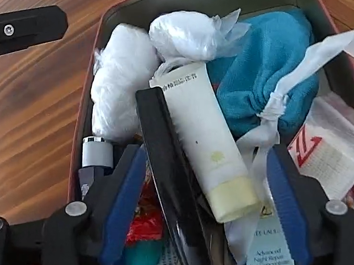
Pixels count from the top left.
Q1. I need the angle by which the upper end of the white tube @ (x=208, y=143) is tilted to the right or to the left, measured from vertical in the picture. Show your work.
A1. Ends: upper (x=177, y=68); lower (x=241, y=217)
Result: Left by 23 degrees

